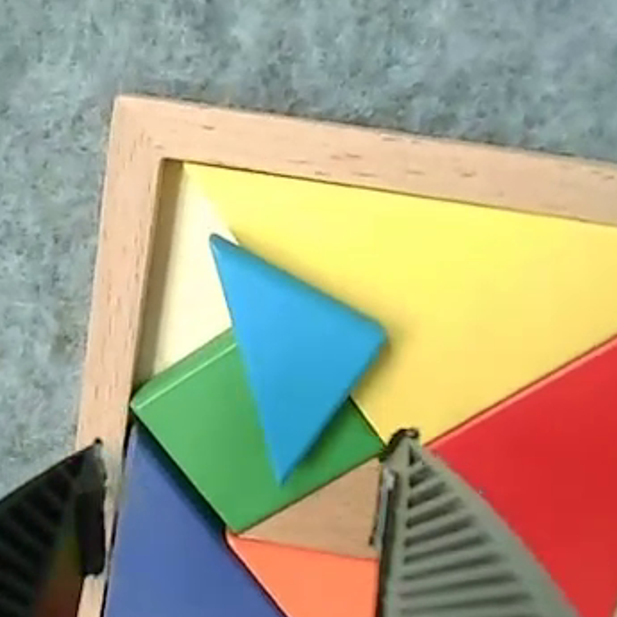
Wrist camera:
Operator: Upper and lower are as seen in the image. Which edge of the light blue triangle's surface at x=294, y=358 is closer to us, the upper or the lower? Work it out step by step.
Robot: Normal (right, down, forward): [-0.02, 0.32, -0.95]
Result: upper
